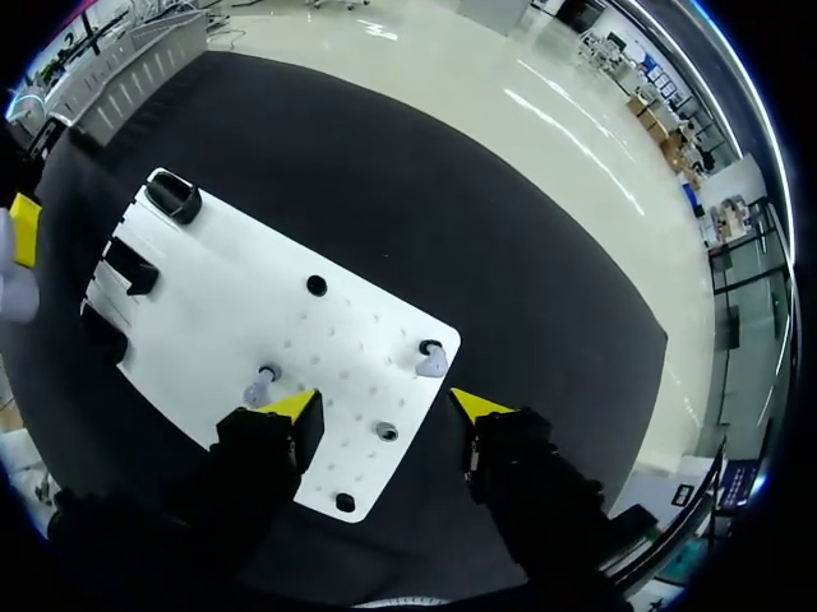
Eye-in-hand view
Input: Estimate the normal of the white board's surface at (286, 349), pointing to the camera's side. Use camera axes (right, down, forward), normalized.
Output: x=0.25, y=-0.15, z=-0.96
